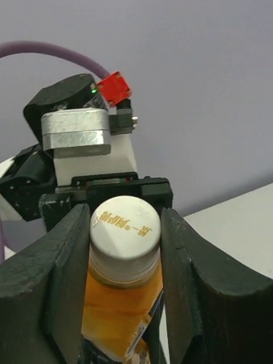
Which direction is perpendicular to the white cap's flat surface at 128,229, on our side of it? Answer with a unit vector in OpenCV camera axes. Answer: x=0.03, y=-0.51, z=-0.86
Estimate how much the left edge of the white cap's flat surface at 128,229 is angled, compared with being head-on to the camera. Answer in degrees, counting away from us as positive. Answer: 0
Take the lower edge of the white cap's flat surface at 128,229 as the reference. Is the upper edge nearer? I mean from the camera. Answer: No
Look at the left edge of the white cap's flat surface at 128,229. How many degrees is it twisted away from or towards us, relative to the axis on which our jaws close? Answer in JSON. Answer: {"direction": "towards", "degrees": 1}
